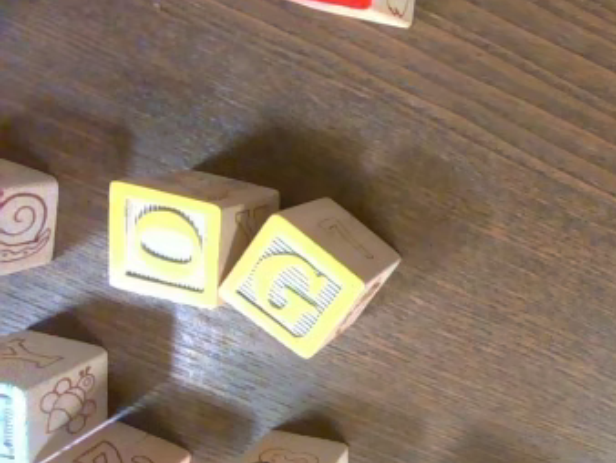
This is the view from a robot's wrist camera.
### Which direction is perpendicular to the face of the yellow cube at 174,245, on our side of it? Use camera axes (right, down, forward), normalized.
[-0.43, 0.22, -0.88]

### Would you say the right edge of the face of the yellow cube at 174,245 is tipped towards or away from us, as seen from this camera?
towards us

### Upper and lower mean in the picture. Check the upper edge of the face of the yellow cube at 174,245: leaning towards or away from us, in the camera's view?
towards us

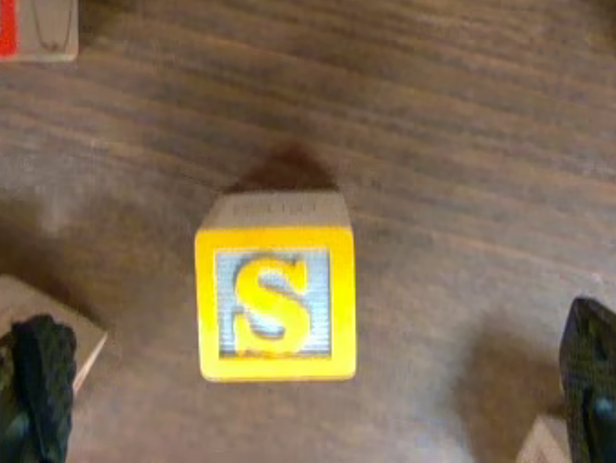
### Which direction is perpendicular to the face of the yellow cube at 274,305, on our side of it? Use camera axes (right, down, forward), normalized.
[0.01, 0.27, -0.96]

